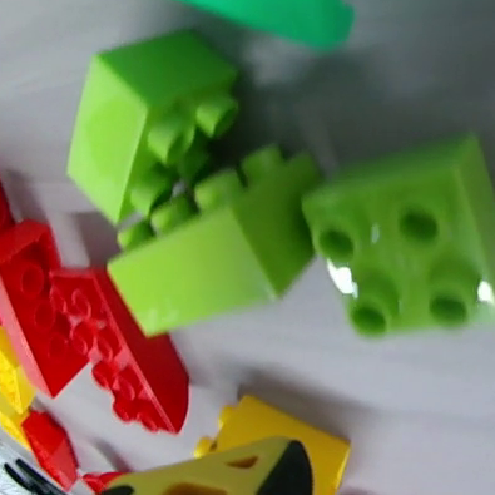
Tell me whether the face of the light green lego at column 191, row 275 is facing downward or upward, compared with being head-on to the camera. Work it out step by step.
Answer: Normal (right, down, forward): x=-0.50, y=0.51, z=-0.70
Result: down
